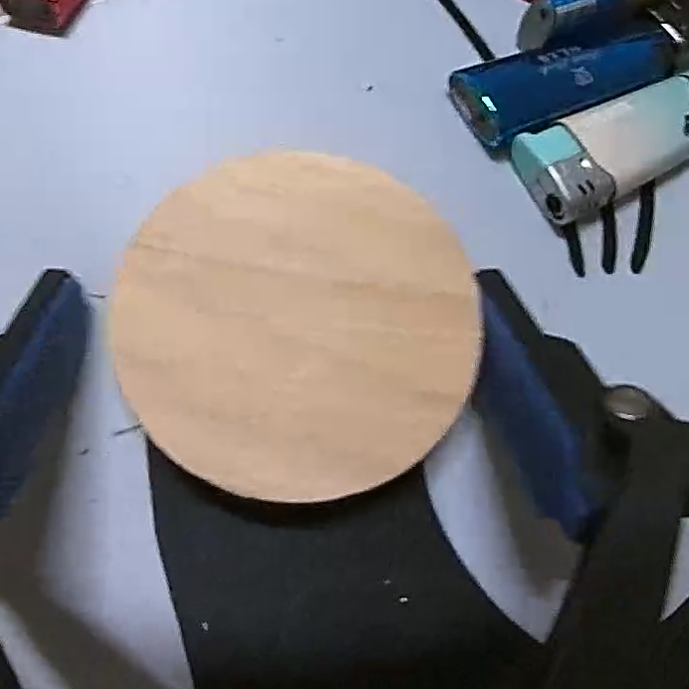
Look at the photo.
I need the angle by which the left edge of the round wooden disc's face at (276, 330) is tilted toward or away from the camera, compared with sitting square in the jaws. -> 1° toward
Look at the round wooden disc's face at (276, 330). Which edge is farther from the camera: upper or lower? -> upper
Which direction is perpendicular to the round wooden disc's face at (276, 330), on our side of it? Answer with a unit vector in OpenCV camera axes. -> (0.15, -0.26, -0.96)
